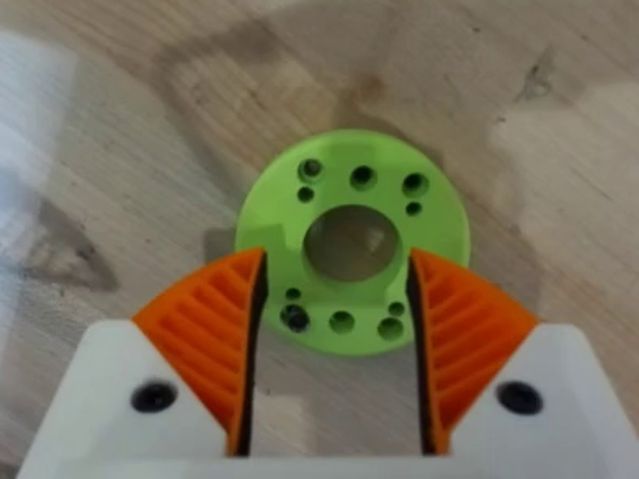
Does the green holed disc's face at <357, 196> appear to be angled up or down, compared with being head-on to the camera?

down

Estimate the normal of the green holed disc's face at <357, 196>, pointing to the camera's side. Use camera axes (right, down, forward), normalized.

[-0.03, 0.30, -0.95]

